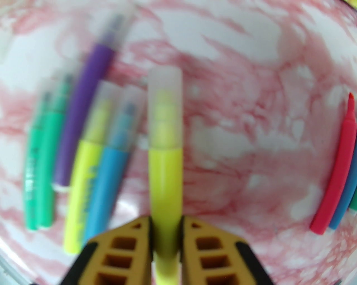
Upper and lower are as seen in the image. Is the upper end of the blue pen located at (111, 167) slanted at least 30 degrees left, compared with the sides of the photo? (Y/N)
N
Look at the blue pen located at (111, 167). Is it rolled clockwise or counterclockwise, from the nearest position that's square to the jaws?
clockwise
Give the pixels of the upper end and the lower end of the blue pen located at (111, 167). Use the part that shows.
(138, 87) and (92, 246)
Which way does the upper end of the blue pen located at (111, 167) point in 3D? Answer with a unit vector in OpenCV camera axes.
(0.33, -0.94, -0.03)
